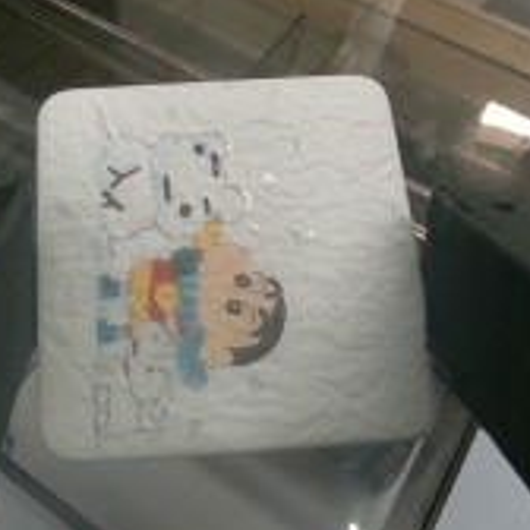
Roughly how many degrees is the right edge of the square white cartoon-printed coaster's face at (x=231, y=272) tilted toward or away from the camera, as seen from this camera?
away from the camera by 4 deg
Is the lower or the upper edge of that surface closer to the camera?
the lower edge
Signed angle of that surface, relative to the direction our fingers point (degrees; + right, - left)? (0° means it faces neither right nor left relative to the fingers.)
-1
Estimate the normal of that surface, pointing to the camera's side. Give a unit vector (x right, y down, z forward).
x=0.12, y=-0.23, z=-0.97
